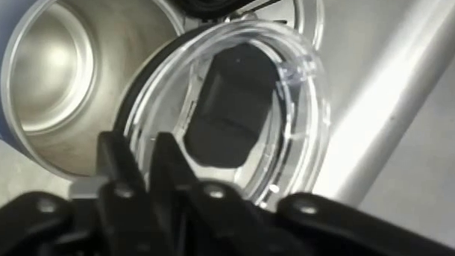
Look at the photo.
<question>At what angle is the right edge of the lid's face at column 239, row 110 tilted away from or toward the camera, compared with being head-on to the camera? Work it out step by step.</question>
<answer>Normal (right, down, forward): x=0.44, y=0.17, z=-0.88
Result: away from the camera by 28 deg</answer>
